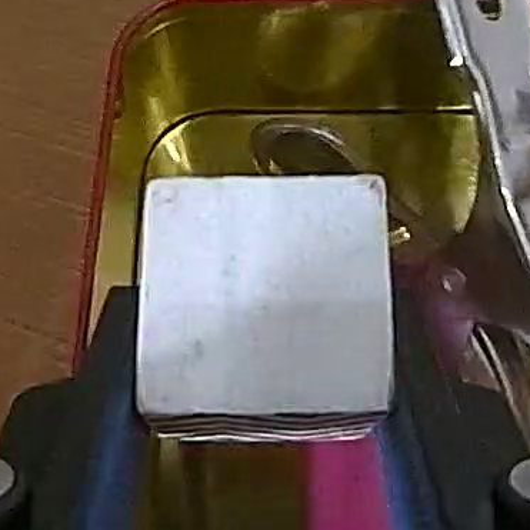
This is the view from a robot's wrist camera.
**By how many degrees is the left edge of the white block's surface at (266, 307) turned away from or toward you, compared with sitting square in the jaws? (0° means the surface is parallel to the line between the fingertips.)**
Away by 1°.

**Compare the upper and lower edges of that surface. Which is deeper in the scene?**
Upper.

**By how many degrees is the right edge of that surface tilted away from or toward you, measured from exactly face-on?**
0°.

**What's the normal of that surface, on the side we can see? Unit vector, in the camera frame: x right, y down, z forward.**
[0.00, -0.26, -0.97]

